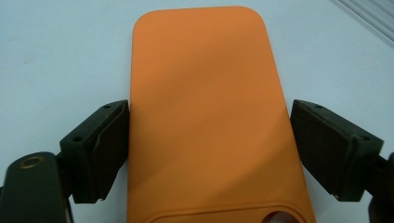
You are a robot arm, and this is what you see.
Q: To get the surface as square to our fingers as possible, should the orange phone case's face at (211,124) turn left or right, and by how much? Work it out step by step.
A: Normal (right, down, forward): x=0.01, y=-0.35, z=-0.94
Fingers: x=0.00, y=-0.30, z=0.95
Result: Turn it 1 degree left.
